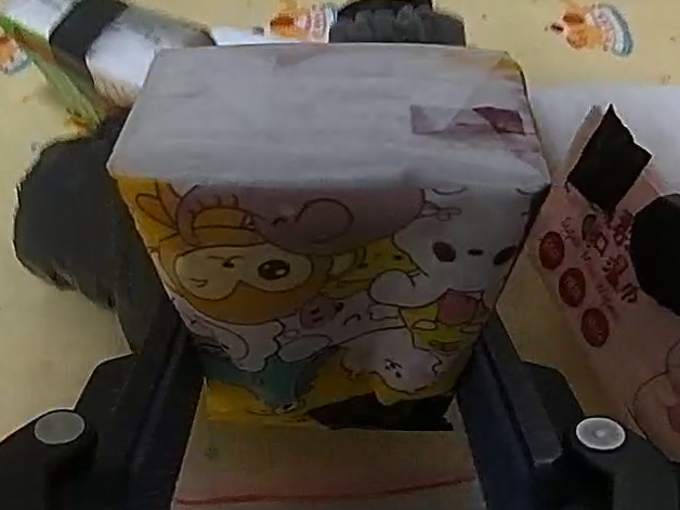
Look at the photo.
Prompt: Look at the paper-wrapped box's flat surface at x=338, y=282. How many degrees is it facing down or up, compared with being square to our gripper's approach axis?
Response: 25 degrees down.

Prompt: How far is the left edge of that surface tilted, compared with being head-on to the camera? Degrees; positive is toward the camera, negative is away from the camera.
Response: 2

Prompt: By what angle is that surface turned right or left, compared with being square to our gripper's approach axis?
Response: 0 degrees.

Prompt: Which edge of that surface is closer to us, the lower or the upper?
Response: The upper edge.

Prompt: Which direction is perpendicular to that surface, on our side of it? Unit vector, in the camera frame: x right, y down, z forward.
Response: (0.02, 0.77, -0.63)

